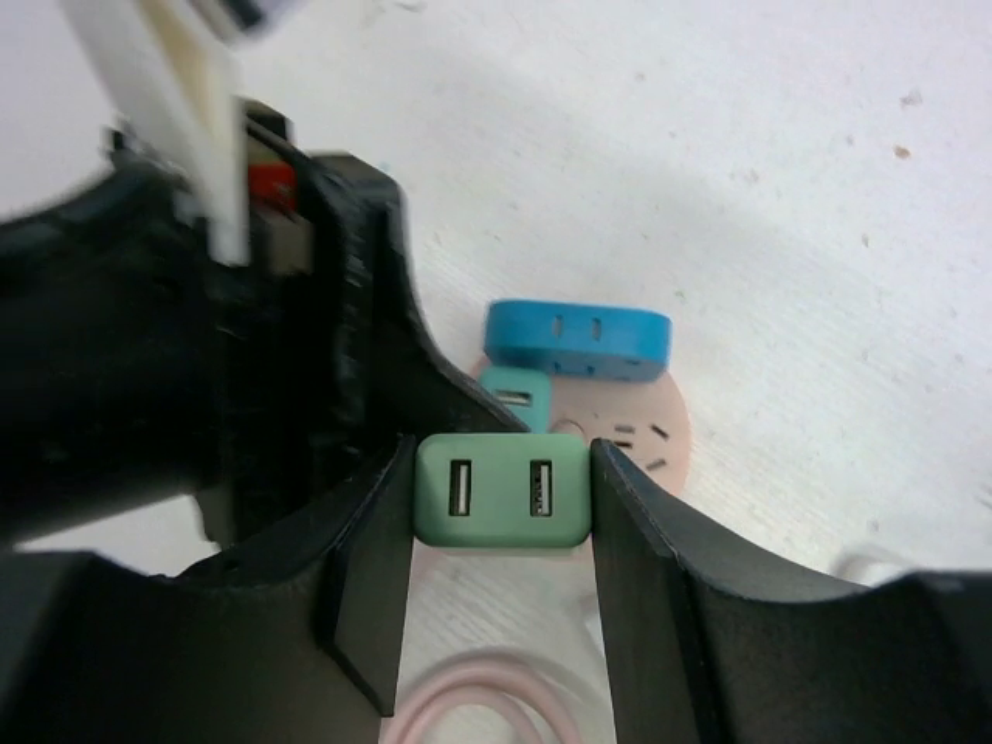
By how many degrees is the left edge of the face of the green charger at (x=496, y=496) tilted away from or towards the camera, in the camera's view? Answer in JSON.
{"direction": "away", "degrees": 1}
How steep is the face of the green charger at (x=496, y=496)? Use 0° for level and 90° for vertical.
5°
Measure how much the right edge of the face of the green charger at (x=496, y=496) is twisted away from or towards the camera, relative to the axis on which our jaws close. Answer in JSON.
{"direction": "none", "degrees": 0}
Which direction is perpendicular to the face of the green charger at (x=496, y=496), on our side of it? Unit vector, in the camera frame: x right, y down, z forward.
x=-0.02, y=-0.12, z=-0.99
